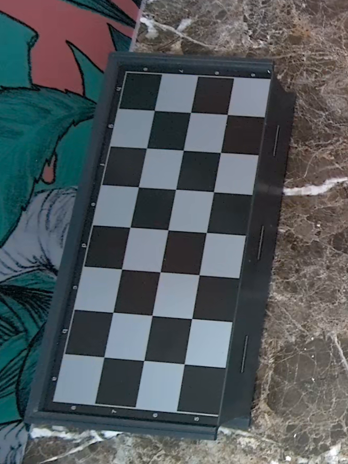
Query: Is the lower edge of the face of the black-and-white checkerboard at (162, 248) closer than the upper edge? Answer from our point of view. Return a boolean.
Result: True
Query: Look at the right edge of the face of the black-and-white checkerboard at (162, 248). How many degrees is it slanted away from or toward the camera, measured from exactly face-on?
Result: Toward by 41 deg.
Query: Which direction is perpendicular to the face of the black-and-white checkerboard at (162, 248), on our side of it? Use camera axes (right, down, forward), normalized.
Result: x=-0.62, y=-0.26, z=-0.74
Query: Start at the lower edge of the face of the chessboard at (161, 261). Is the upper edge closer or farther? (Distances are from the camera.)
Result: Farther.
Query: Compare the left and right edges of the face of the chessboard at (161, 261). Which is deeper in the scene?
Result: Left.
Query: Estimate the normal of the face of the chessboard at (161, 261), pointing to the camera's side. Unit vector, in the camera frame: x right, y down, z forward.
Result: x=-0.62, y=-0.26, z=-0.74
